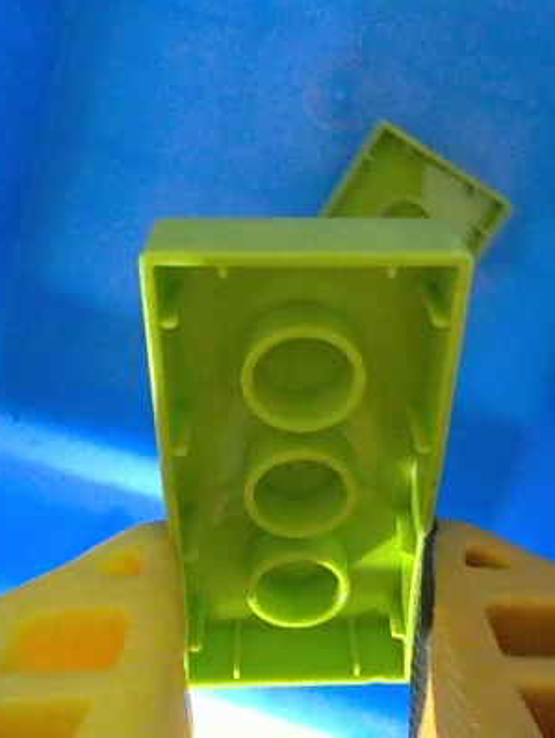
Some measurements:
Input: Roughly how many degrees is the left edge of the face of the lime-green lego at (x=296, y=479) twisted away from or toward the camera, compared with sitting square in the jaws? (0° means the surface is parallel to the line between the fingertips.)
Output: Toward by 3°.
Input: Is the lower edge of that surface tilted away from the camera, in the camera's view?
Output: Yes.
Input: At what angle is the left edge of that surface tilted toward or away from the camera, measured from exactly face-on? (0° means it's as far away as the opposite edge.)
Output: Toward by 3°.
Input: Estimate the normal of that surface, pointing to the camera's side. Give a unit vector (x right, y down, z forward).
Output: (0.02, 0.45, -0.89)
